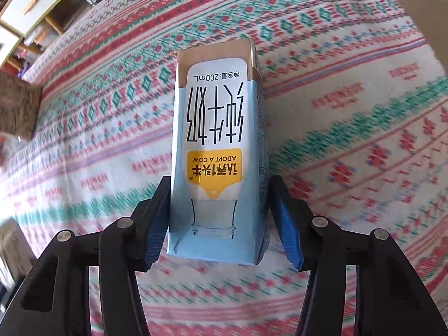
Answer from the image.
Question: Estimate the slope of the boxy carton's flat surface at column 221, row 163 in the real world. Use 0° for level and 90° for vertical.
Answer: 2 deg

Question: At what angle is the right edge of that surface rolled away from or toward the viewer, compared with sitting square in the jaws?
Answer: 13 deg toward

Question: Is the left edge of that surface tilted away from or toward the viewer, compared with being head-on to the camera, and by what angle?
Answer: 14 deg away

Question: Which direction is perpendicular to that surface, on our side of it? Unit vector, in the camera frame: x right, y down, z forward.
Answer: (-0.22, -0.08, -0.97)

